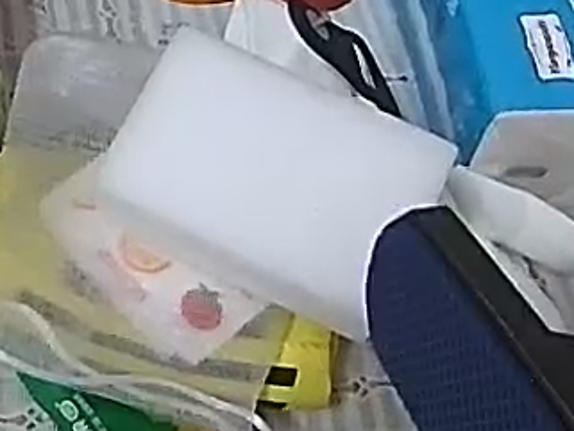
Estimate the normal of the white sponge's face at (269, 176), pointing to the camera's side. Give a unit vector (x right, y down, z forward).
(0.13, -0.25, -0.96)
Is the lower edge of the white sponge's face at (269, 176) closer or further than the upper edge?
closer
